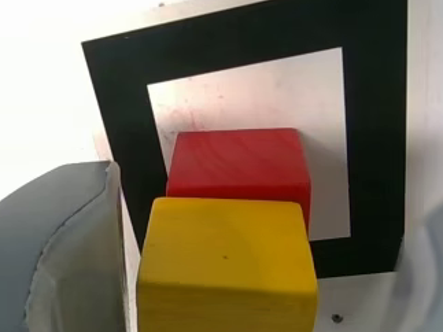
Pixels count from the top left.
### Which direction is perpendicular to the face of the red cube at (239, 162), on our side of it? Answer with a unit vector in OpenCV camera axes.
(-0.03, -0.87, -0.48)

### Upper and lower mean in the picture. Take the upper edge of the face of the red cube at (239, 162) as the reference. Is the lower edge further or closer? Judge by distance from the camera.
closer

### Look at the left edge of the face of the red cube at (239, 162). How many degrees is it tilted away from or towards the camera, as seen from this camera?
away by 1°

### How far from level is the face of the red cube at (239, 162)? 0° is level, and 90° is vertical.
88°

